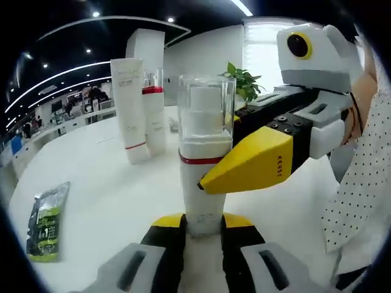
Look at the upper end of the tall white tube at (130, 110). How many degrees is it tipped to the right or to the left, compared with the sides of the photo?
7° left

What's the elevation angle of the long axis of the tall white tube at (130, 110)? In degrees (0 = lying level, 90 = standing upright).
88°

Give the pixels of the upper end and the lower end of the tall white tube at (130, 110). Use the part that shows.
(128, 56) and (140, 163)

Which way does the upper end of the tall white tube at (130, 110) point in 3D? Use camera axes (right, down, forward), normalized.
[-0.03, -0.92, -0.40]

